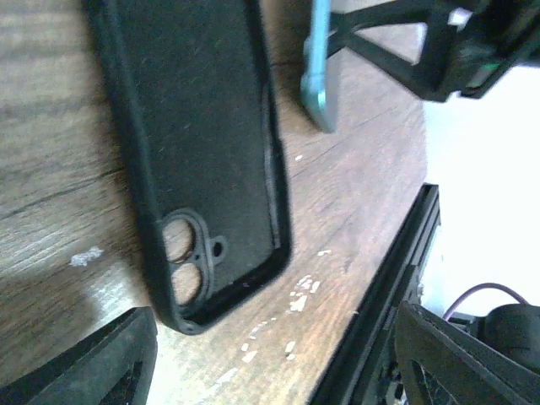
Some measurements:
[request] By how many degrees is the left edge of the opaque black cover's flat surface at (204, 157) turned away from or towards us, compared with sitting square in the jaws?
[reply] 55° towards.
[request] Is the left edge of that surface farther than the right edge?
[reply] No.
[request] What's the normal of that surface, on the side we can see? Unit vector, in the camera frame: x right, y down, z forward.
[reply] (0.81, 0.02, -0.58)
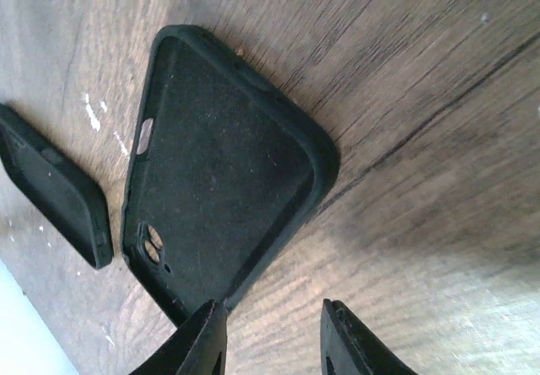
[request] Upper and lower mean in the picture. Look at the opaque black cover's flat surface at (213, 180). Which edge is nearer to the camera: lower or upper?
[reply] Upper.
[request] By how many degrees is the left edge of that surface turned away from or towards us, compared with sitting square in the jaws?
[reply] 37° away.
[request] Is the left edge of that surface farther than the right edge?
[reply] Yes.
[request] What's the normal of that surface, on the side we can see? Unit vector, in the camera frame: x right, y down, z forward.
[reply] (-0.60, 0.36, -0.71)
